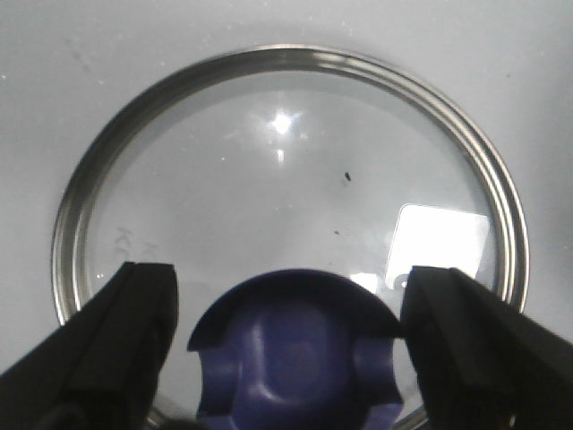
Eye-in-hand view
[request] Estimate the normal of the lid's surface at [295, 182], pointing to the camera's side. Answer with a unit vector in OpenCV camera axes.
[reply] x=0.01, y=0.30, z=-0.96
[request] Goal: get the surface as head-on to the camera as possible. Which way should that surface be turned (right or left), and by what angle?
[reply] Turn it 2 degrees left
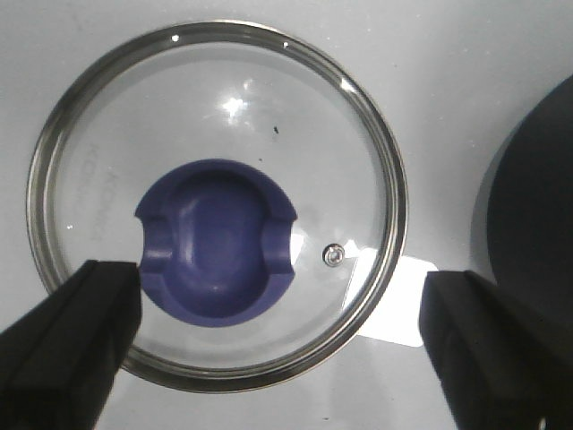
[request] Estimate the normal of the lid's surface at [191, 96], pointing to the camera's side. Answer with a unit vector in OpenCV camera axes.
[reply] x=0.07, y=0.19, z=-0.98
